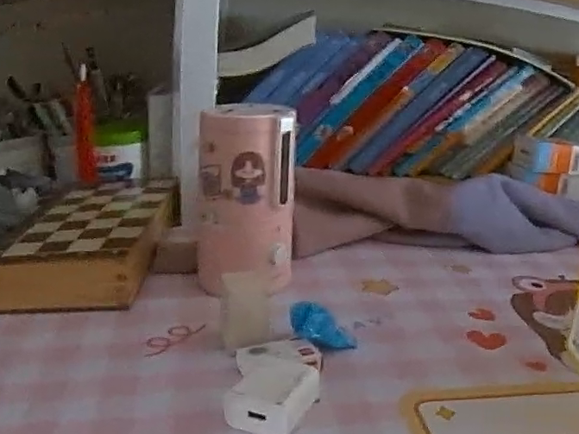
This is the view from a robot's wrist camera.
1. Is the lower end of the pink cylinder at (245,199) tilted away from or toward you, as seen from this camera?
Away from me.
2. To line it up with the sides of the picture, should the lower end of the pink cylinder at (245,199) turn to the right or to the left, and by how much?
0 deg.
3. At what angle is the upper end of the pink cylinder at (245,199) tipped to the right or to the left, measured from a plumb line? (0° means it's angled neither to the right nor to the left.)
To the left by 1 deg.
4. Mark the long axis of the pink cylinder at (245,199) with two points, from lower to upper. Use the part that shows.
(247,294) and (247,104)
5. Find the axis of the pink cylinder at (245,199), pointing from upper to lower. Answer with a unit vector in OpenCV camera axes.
(-0.01, 0.95, 0.30)
